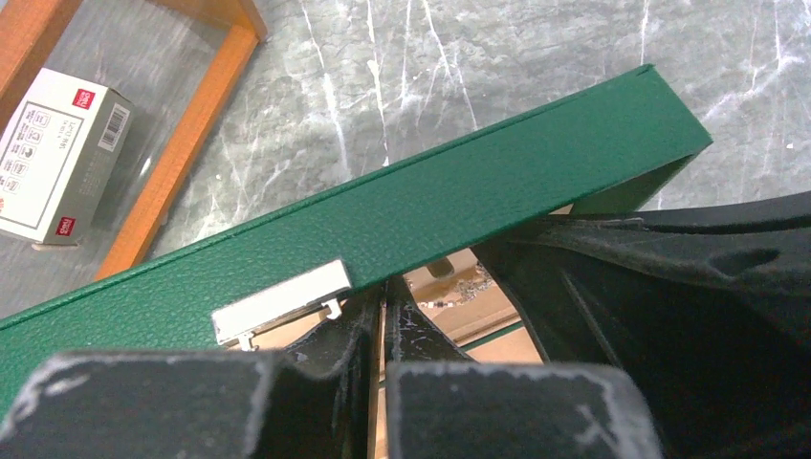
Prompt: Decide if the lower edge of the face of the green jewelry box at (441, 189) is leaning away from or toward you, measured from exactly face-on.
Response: toward

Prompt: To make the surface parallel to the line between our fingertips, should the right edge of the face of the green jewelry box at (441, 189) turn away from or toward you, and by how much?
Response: turn it 3 degrees away from me

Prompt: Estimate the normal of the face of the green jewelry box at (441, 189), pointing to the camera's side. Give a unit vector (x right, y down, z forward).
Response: [-0.05, -0.36, -0.93]

